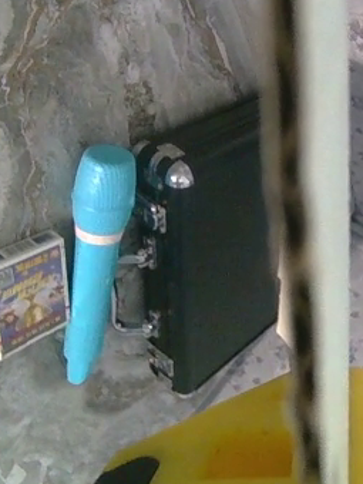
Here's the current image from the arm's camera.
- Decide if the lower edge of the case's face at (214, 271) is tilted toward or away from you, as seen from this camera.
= away from me
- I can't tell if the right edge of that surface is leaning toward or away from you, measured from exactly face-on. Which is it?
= away from me
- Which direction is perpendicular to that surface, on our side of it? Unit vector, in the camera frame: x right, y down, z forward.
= [0.66, 0.49, -0.57]
